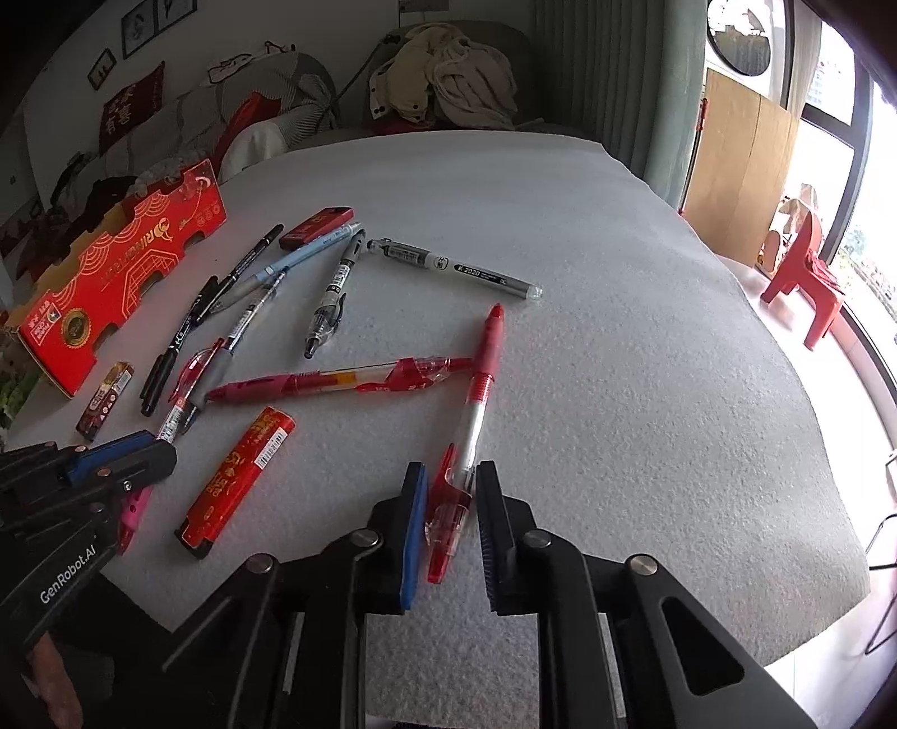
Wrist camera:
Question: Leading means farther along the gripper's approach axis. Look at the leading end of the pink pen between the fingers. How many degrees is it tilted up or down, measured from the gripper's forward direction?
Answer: Up by 35°

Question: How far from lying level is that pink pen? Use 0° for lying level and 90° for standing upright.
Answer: 2°

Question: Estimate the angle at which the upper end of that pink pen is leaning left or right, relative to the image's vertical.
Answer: Right by 15°

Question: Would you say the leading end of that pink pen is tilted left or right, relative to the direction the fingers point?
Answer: Right

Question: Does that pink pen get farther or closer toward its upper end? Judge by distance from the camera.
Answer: Farther

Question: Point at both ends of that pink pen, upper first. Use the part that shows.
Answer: (500, 304) and (426, 581)

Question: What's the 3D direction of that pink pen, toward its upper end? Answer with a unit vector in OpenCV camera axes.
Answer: (0.25, -0.71, 0.66)

